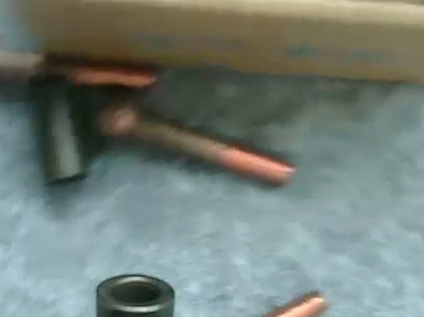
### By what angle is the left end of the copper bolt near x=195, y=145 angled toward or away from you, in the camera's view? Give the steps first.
Ends: left x=100, y=113; right x=290, y=177
Axis, right to left (right, down, forward): x=-0.95, y=-0.32, z=0.01
Result: 3 degrees away.

